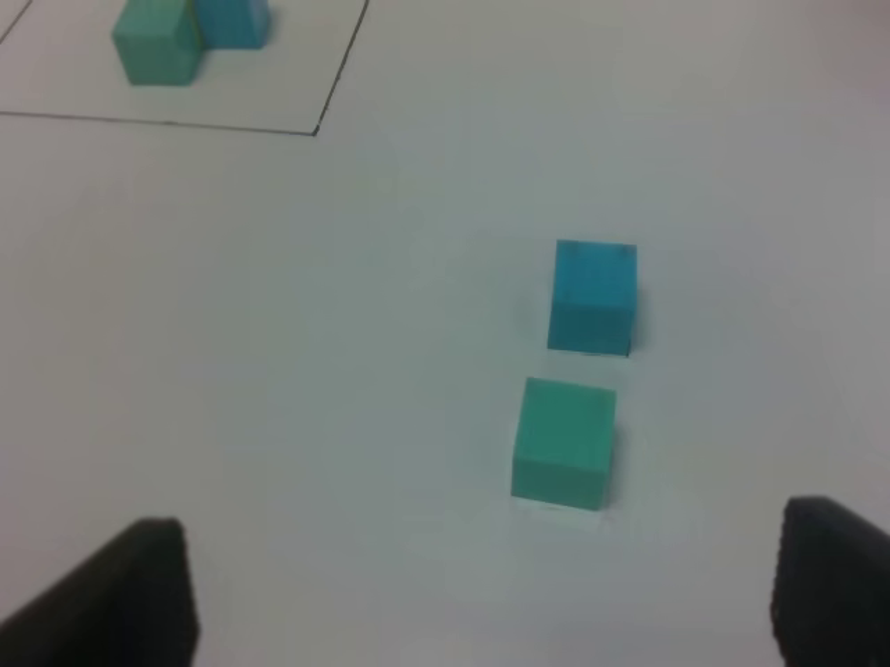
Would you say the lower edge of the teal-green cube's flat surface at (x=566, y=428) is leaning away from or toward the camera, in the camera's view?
Toward the camera.

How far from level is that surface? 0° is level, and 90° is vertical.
2 degrees.

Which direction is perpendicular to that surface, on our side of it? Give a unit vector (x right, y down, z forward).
x=-0.03, y=-0.59, z=-0.80

